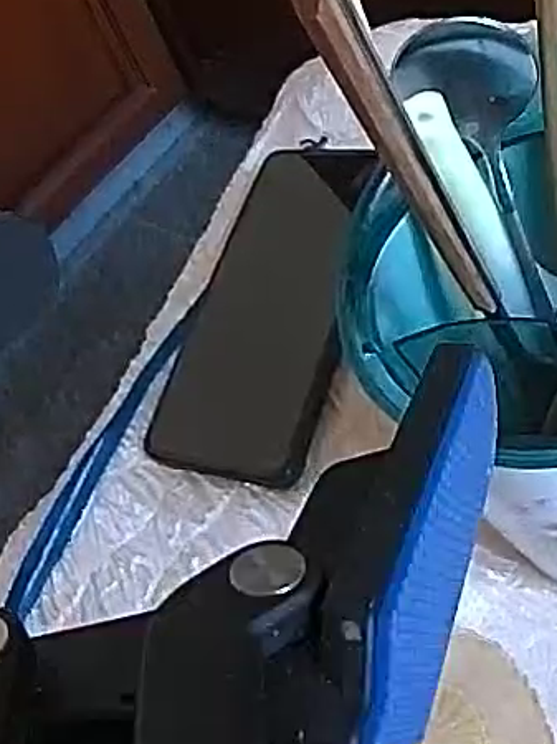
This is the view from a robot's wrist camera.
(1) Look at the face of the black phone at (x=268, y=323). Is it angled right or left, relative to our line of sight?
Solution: Left.
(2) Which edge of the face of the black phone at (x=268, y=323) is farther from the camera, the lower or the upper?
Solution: Upper.
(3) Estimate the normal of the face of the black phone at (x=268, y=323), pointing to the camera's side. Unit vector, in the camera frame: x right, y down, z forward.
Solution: [-0.49, -0.46, -0.74]
